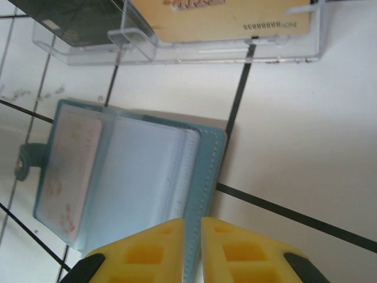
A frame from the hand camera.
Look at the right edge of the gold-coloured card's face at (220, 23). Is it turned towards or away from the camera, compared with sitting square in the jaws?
towards the camera
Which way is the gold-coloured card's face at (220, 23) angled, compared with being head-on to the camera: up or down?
down
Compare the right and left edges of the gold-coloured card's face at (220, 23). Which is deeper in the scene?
the left edge
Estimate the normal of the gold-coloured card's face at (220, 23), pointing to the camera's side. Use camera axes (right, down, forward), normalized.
x=-0.30, y=0.93, z=-0.22
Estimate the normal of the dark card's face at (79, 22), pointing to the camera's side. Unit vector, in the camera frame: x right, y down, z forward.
x=-0.27, y=0.95, z=-0.18
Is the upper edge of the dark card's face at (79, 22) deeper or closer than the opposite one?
closer
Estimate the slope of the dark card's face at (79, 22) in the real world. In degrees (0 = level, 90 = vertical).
80 degrees
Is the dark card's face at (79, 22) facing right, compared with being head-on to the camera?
no
